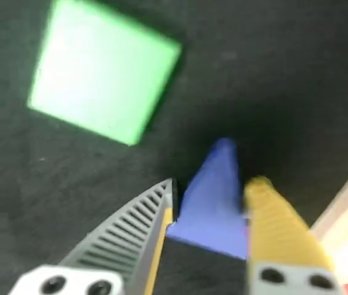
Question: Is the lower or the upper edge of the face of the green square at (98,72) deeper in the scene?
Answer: the lower edge

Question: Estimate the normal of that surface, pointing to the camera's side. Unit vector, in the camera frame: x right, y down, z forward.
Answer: x=-0.04, y=0.49, z=-0.87

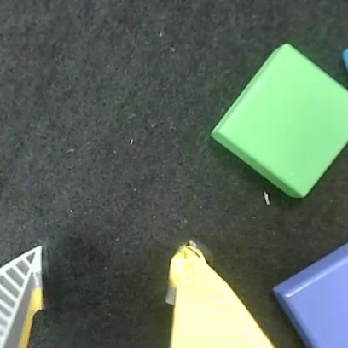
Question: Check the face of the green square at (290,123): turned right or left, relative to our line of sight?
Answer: right

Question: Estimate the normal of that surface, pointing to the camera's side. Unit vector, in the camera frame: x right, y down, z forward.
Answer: x=0.23, y=-0.04, z=-0.97

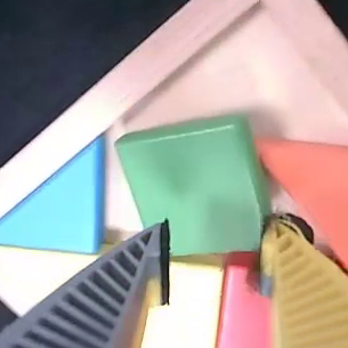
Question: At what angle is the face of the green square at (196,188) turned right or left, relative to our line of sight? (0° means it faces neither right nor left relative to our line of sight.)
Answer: 5 degrees left

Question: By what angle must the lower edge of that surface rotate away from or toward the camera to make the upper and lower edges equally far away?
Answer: turn it 25 degrees toward the camera

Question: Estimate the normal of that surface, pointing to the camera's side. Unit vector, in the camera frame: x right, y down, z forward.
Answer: x=-0.12, y=0.39, z=-0.91

